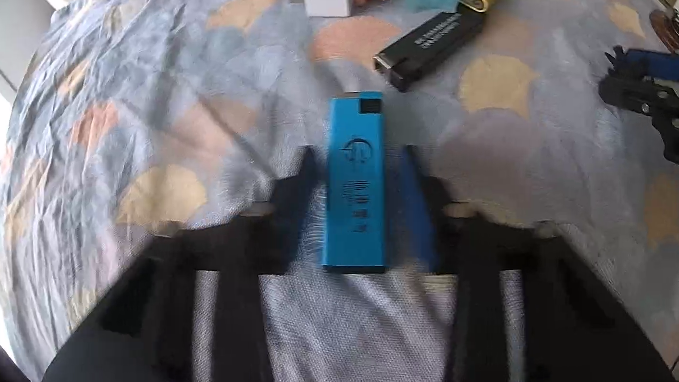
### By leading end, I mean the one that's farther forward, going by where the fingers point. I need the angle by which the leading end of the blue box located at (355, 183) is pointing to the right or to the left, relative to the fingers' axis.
right by 1°

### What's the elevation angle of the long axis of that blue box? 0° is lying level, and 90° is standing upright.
1°

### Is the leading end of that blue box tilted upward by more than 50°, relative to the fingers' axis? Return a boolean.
false

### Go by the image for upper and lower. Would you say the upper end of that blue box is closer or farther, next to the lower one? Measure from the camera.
farther

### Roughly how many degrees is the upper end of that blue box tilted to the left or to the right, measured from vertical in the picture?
right by 1°

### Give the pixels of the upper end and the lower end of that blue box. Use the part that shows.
(356, 91) and (353, 273)

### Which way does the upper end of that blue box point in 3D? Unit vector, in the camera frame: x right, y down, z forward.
[0.04, -0.95, 0.31]

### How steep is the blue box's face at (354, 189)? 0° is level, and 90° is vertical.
1°

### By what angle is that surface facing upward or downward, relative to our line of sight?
up by 19°

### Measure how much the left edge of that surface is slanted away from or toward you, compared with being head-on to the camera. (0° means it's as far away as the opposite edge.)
away by 3°

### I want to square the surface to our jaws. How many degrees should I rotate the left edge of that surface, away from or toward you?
turn it toward me by 3°

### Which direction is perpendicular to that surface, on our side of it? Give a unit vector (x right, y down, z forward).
[-0.09, -0.31, -0.94]

